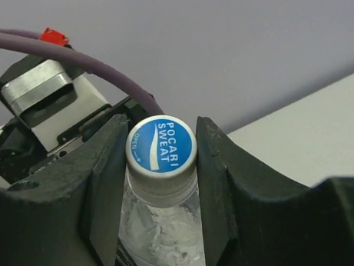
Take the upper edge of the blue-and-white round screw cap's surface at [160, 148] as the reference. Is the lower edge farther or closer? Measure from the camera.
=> closer
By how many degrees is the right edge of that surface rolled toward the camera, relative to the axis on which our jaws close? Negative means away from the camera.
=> 1
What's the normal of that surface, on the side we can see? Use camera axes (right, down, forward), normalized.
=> x=0.02, y=-0.41, z=-0.91
